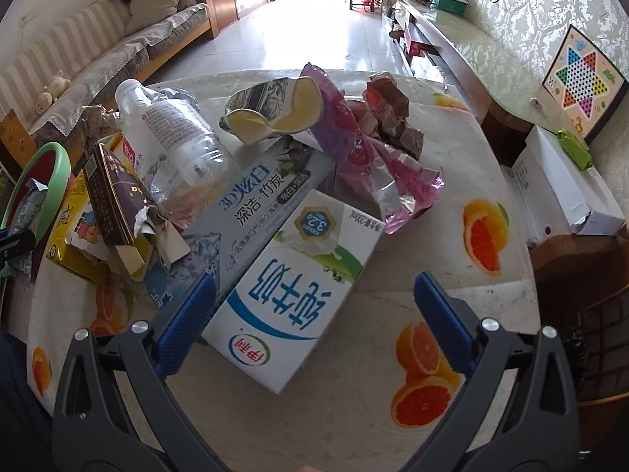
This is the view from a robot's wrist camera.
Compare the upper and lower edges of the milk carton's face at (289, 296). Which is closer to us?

the lower edge

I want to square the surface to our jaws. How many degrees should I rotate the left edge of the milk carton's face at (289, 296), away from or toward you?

turn it toward me by 3°

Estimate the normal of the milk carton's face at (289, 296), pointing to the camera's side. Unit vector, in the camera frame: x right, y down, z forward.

[-0.05, -0.43, -0.90]

